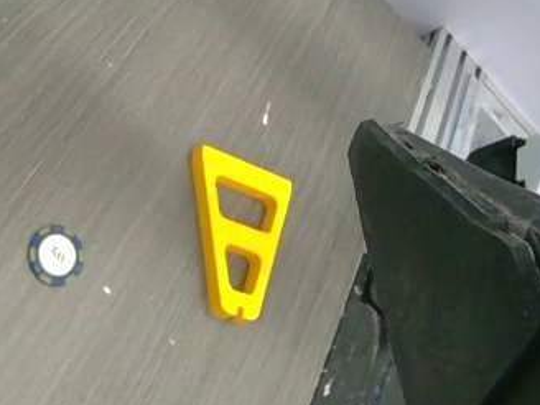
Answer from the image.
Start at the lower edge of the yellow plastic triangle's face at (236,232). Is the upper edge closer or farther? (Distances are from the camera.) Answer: farther
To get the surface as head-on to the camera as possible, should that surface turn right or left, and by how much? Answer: turn it 40 deg left
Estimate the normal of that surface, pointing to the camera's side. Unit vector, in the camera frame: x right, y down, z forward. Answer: [0.66, -0.26, -0.71]
